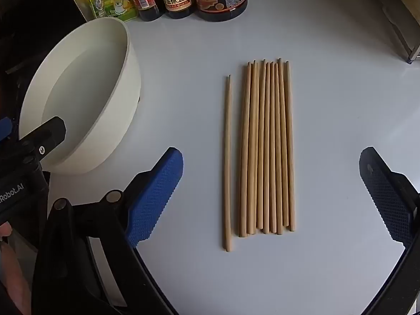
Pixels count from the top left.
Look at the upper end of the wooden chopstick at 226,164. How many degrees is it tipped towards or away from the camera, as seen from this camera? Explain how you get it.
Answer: Ends: upper 230,75; lower 228,251
Axis, lower to upper (right, down, forward): x=0.05, y=-0.97, z=0.25
Result: 15° away
